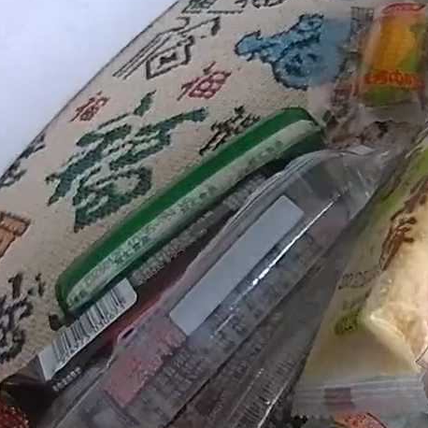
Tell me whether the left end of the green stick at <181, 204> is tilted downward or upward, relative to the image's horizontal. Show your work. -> Ends: left <56, 305>; right <313, 112>
Result: Down.
